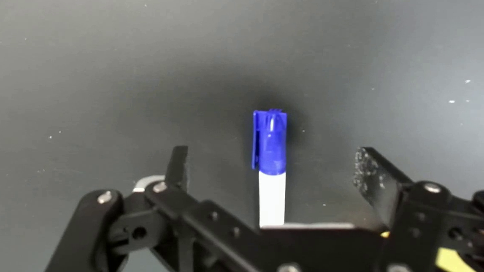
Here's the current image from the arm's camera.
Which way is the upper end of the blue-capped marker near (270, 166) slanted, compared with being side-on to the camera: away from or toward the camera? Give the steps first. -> Ends: upper (268, 109); lower (273, 227)
Axis, lower to upper (right, down, forward): [-0.06, -0.94, -0.35]
Result: toward the camera
